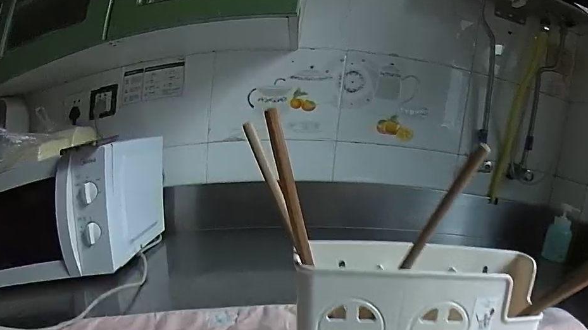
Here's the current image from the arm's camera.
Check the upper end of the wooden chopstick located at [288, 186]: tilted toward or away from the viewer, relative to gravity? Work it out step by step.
Ends: upper [271, 107]; lower [308, 266]
Axis, lower to upper (right, down, forward): [-0.22, -0.94, -0.27]
Up: [0.03, -1.00, -0.09]
Result: Toward.
